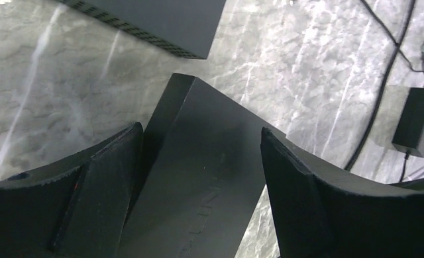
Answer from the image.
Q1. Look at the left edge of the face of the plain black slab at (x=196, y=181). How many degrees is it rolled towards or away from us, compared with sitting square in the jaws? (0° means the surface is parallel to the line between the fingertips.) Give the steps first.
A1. Normal (right, down, forward): x=0.61, y=0.27, z=-0.75
Line between the fingertips: x=1.00, y=0.01, z=0.00
Result: 38 degrees towards us

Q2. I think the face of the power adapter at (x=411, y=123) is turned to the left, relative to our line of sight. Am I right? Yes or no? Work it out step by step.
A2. Normal (right, down, forward): x=-0.75, y=-0.30, z=-0.60
Result: Yes

